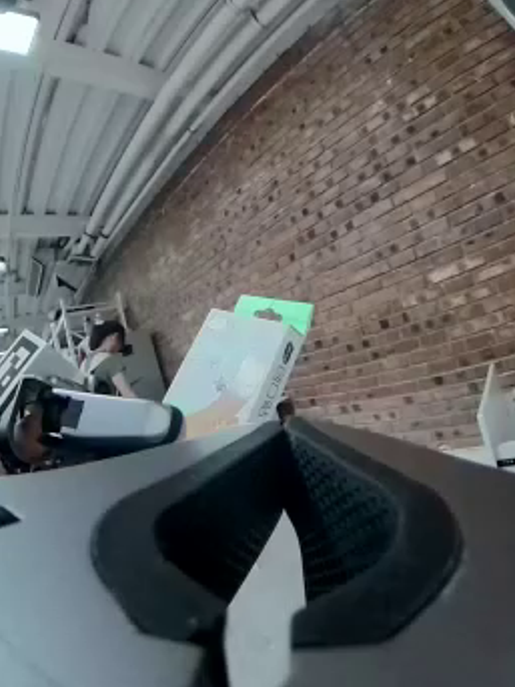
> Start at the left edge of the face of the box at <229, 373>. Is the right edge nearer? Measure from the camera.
yep
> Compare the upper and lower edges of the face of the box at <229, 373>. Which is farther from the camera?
upper
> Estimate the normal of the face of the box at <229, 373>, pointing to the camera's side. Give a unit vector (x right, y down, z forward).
(-0.48, -0.38, -0.79)
